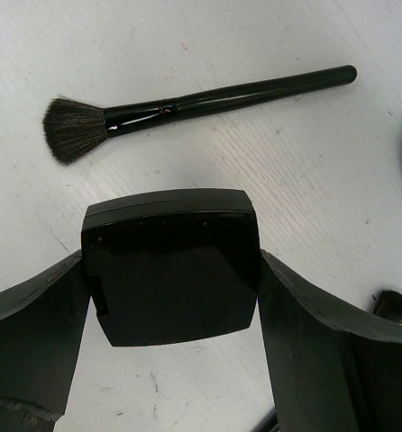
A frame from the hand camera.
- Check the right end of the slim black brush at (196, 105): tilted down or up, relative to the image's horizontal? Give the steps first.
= Ends: right (357, 73); left (44, 136)
Result: Up.
